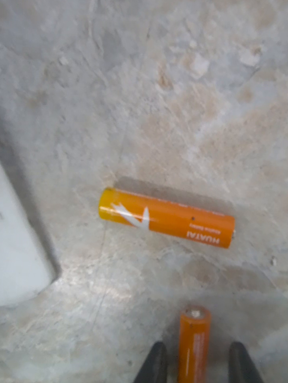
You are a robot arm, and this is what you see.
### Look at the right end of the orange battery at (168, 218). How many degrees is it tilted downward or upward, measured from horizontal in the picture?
downward by 14 deg

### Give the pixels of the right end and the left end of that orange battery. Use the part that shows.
(232, 234) and (99, 200)

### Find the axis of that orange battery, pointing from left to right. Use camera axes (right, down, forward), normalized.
(0.95, 0.23, -0.21)

